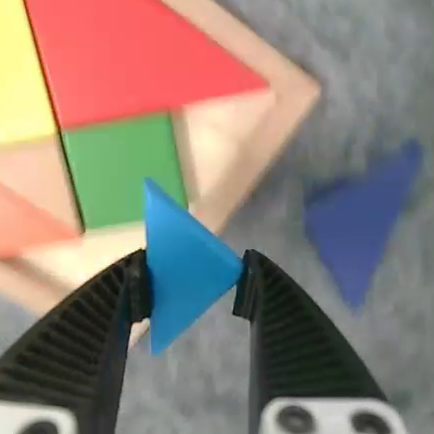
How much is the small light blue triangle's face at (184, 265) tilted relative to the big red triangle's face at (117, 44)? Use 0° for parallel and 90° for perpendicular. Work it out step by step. Normal (right, down, forward): x=-0.03, y=0.39, z=-0.92
Other normal: x=0.08, y=0.30, z=-0.95
Result: 8°
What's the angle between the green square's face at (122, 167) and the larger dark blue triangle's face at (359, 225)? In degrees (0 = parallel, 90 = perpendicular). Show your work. Normal (right, down, forward): x=0.07, y=0.29, z=-0.95
Other normal: x=0.12, y=0.35, z=-0.93
Result: 5°
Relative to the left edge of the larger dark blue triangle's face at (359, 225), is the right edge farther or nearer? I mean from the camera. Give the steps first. Normal (right, down, forward): x=0.12, y=0.35, z=-0.93
Result: farther
